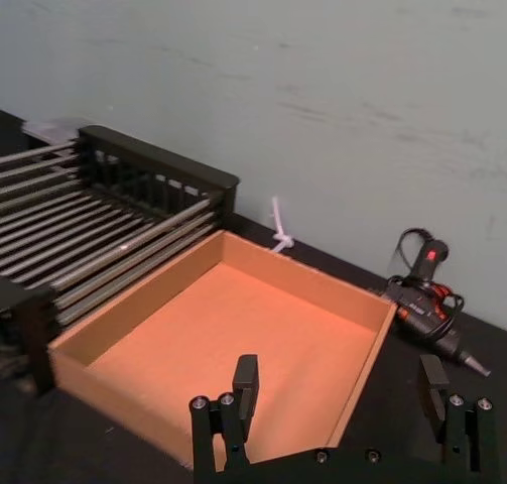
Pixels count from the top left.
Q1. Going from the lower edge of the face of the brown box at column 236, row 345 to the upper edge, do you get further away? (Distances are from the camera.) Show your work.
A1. Normal (right, down, forward): (0.10, -0.84, -0.54)
Result: Yes

